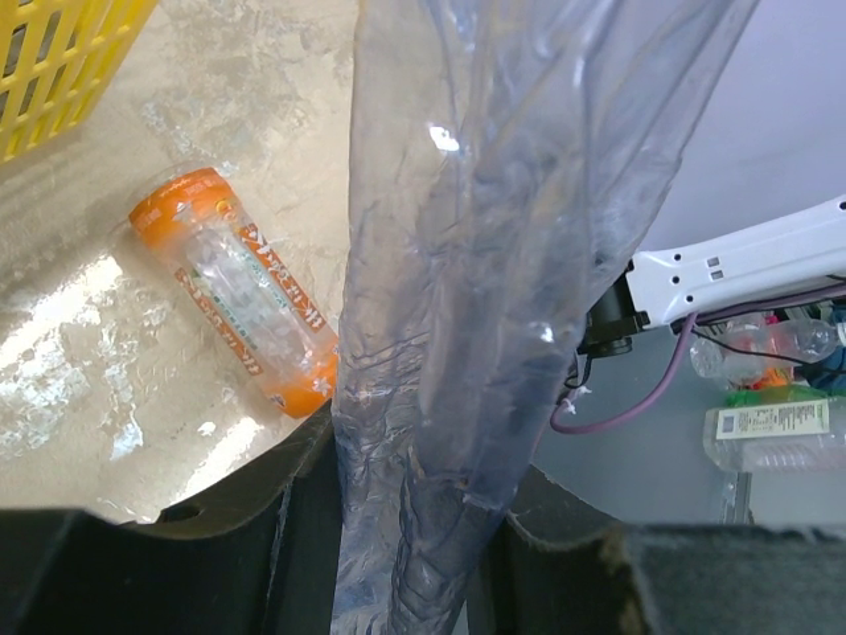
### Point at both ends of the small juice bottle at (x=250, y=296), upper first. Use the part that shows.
(x=166, y=177) and (x=326, y=403)

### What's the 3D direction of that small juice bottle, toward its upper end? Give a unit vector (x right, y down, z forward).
[-0.52, -0.83, -0.22]

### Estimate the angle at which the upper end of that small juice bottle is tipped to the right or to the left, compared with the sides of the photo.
To the left by 35 degrees

